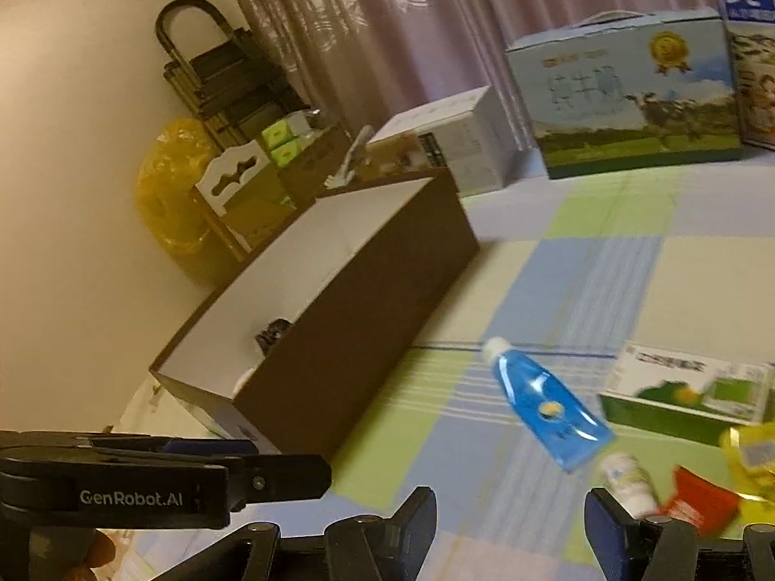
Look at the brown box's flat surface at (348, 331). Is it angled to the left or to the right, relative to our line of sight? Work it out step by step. Normal (right, down, forward): x=0.71, y=0.02, z=-0.70
Result: to the right
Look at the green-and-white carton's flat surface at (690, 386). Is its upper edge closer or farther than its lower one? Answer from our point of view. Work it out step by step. Normal (right, down, forward): x=-0.48, y=-0.75, z=-0.45
Result: farther
